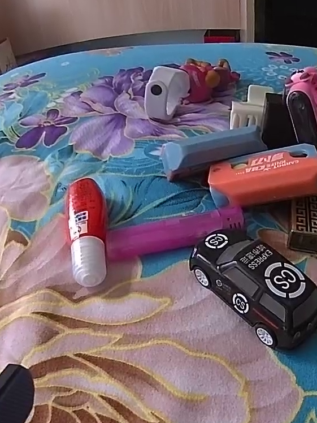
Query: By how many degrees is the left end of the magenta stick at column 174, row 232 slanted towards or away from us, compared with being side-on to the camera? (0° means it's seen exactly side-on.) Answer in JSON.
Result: {"direction": "away", "degrees": 1}
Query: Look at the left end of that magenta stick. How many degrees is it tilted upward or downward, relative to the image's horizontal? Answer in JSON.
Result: {"direction": "down", "degrees": 15}
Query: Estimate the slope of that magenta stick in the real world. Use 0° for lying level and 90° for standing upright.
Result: 5 deg
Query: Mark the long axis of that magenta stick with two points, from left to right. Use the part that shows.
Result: column 105, row 250 and column 243, row 214
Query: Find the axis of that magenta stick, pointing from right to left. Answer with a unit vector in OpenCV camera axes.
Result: x=-0.97, y=0.26, z=0.04
